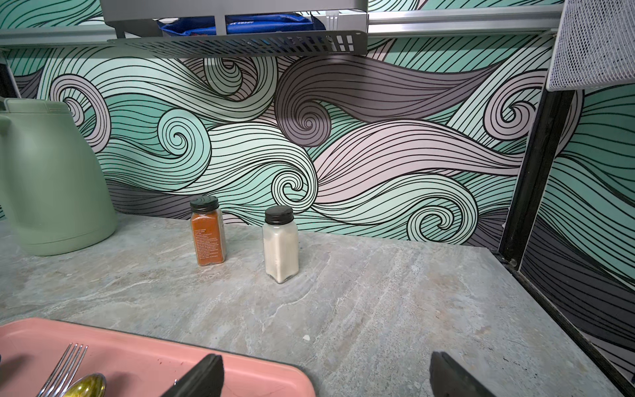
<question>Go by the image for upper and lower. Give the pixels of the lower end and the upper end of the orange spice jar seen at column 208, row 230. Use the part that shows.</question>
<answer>column 214, row 264 and column 203, row 196</answer>
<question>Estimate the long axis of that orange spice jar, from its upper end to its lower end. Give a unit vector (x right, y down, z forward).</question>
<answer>x=0.04, y=0.97, z=0.24</answer>
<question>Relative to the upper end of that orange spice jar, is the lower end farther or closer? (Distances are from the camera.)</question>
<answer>Farther.</answer>
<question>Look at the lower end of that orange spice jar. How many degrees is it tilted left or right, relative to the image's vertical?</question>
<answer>Right by 9 degrees.</answer>
